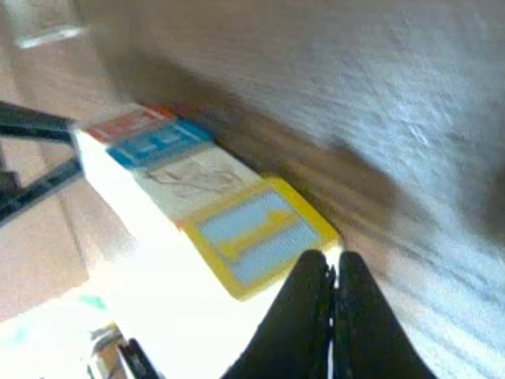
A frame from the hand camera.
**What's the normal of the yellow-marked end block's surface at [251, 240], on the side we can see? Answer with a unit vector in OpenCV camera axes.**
x=-0.15, y=-0.75, z=-0.64

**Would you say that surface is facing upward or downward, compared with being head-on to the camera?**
up

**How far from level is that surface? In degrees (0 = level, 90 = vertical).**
86 deg

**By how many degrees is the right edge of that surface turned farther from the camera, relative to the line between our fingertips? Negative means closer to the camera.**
-4

